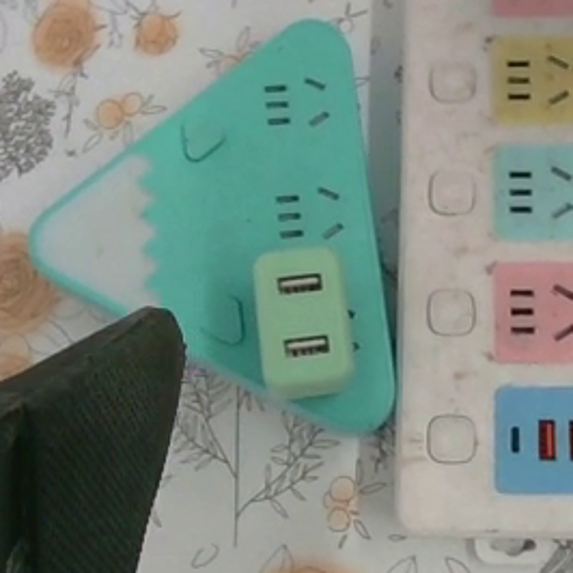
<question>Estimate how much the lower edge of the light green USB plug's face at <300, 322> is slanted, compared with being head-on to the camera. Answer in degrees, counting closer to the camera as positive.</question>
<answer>7</answer>
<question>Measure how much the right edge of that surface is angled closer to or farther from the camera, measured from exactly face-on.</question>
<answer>closer by 7 deg</answer>
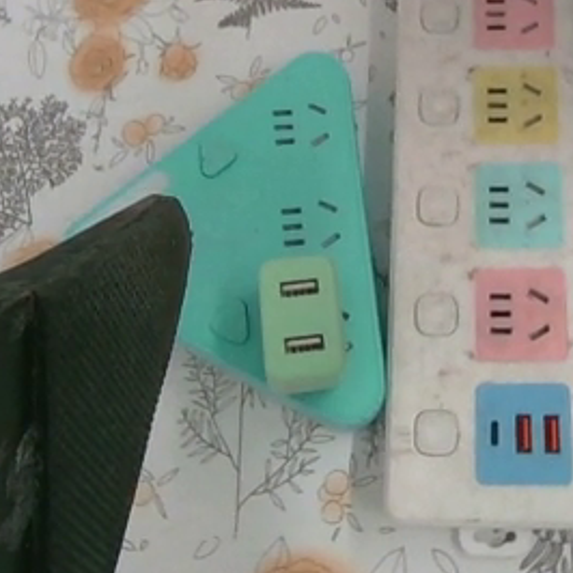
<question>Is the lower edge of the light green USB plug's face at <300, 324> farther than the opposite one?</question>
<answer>nope</answer>
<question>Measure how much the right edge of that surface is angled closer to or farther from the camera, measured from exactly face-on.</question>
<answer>closer by 7 deg</answer>
